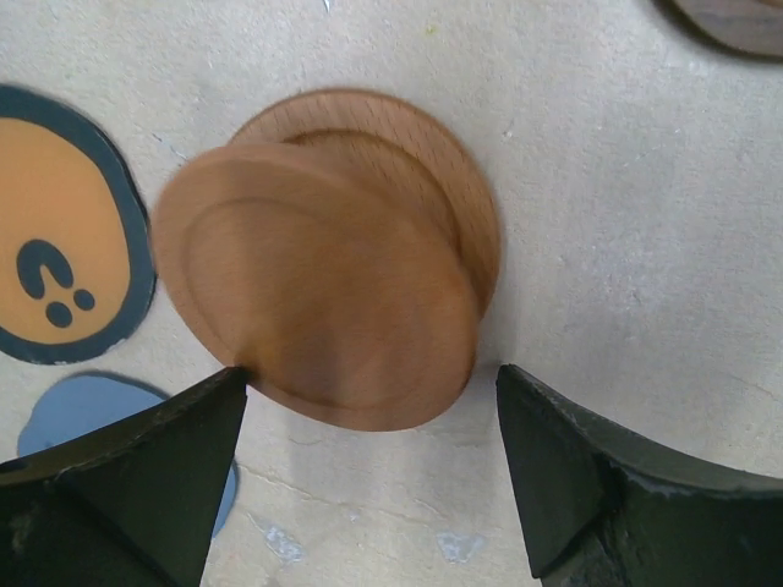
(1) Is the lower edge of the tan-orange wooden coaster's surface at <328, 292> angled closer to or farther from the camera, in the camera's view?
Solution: Farther from the camera
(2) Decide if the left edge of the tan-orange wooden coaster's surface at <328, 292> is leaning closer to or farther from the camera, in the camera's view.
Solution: Farther from the camera
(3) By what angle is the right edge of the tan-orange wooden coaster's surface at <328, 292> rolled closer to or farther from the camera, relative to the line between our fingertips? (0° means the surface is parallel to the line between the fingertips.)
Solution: 13 deg closer to the camera
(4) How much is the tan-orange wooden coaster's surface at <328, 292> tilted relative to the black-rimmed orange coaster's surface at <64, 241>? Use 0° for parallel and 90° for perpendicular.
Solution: 12 deg
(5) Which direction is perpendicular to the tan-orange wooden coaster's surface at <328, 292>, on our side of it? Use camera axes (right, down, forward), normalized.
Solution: (-0.22, 0.47, -0.86)
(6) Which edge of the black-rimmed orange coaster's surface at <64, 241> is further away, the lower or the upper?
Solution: The lower edge
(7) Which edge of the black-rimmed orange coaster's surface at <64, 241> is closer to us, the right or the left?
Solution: The right edge
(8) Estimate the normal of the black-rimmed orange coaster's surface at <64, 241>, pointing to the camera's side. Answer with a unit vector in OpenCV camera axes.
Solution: (-0.10, 0.32, -0.94)
